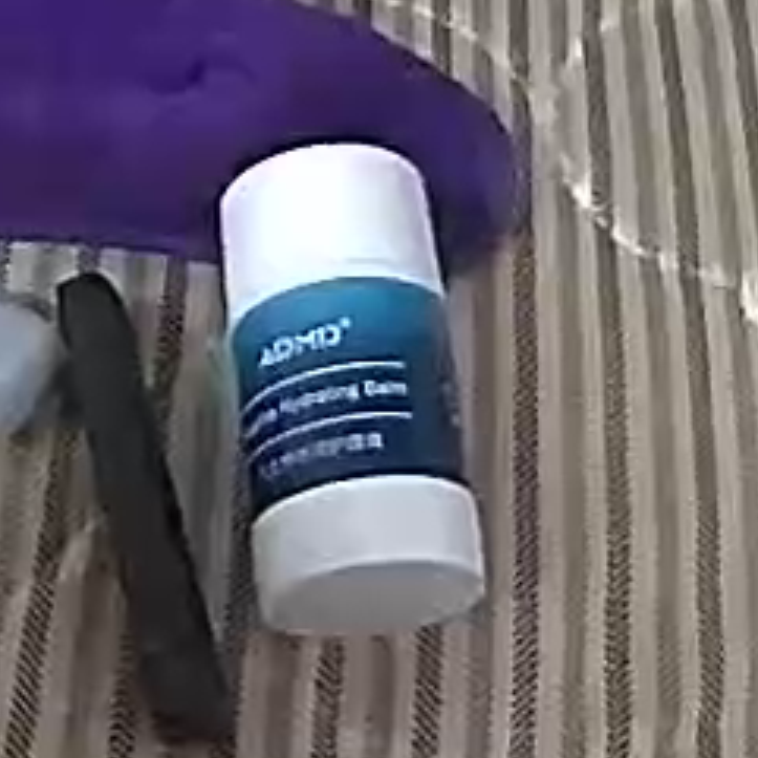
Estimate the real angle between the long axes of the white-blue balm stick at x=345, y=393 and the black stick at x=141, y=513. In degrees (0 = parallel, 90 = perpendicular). 11 degrees
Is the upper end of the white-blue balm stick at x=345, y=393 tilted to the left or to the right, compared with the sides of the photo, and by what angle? left by 6 degrees
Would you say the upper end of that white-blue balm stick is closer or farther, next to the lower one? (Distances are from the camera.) farther
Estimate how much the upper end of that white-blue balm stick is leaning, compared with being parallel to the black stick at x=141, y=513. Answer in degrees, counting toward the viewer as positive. -3
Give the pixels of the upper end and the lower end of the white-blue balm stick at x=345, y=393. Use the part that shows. x=318, y=144 and x=368, y=641
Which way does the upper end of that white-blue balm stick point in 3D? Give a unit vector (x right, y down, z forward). [-0.11, -0.91, 0.41]
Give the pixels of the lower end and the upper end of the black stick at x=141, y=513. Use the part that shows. x=202, y=755 and x=80, y=272
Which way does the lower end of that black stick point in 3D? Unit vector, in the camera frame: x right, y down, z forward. [0.29, 0.89, -0.36]
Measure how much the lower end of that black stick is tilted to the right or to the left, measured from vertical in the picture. right by 14 degrees
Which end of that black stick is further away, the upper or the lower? upper
